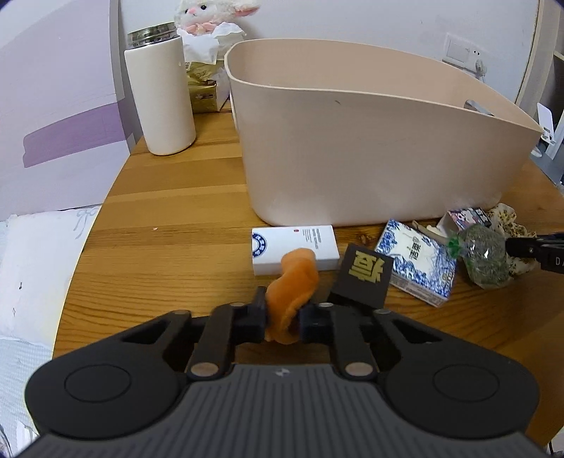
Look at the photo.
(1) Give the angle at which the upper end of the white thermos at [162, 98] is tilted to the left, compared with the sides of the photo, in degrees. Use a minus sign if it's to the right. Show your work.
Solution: Ends: upper [152, 42]; lower [175, 153]
Result: 11
